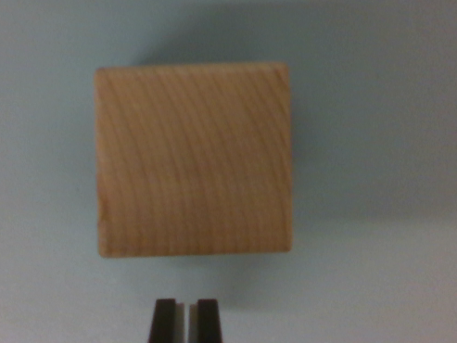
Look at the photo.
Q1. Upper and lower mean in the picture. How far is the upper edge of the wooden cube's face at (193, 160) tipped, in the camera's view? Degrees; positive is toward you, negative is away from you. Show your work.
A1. Normal (right, down, forward): (0.10, 0.10, -0.99)
Result: 5

